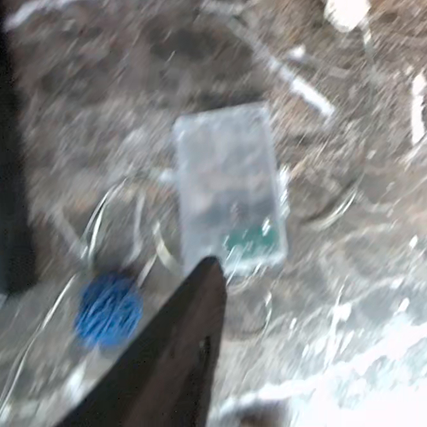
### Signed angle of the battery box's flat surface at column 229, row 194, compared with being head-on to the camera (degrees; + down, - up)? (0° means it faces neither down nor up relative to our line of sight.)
4

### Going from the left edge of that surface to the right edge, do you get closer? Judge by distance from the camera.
yes

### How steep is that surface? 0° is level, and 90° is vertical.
2°

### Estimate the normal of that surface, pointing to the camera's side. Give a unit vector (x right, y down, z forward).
(-0.22, 0.09, -0.97)

